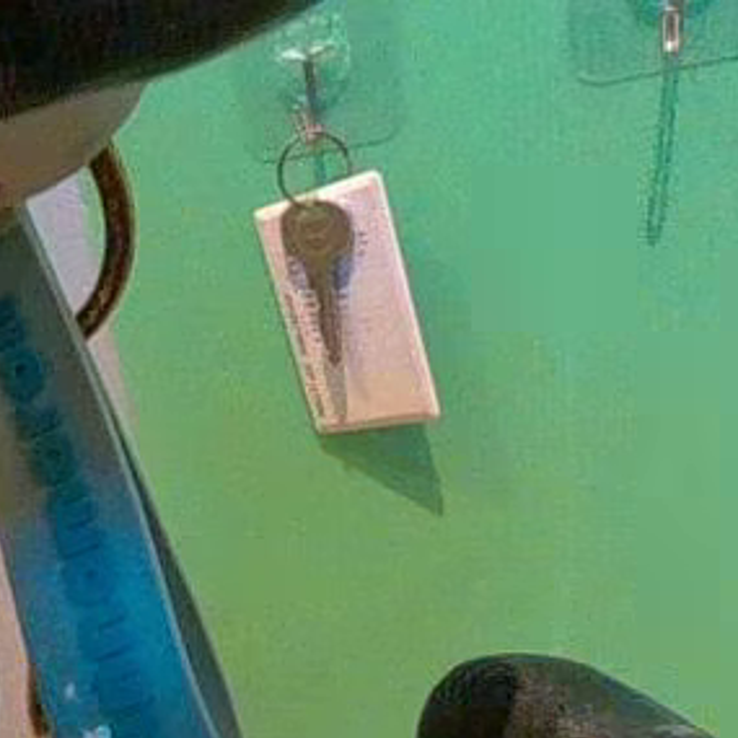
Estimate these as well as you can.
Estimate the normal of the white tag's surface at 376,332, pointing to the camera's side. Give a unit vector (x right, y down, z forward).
x=-0.46, y=0.30, z=-0.84
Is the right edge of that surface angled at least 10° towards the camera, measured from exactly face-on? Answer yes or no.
yes
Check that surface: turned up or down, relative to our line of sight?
down
